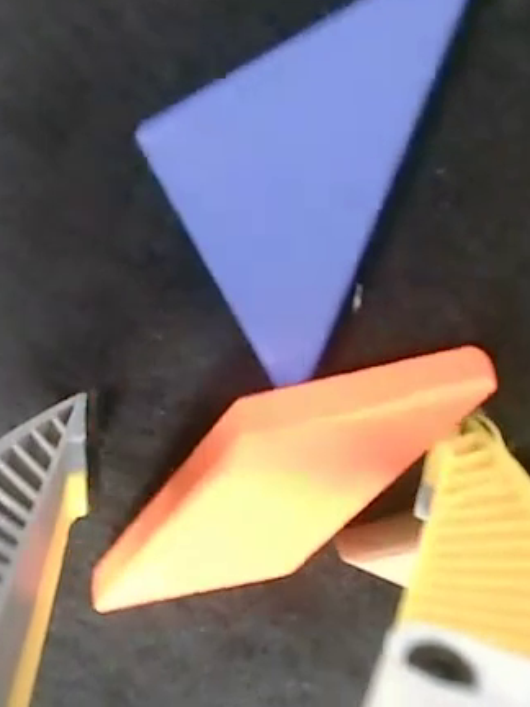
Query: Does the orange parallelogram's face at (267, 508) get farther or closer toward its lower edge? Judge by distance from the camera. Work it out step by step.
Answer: Normal (right, down, forward): [0.24, 0.68, -0.69]
Result: Farther
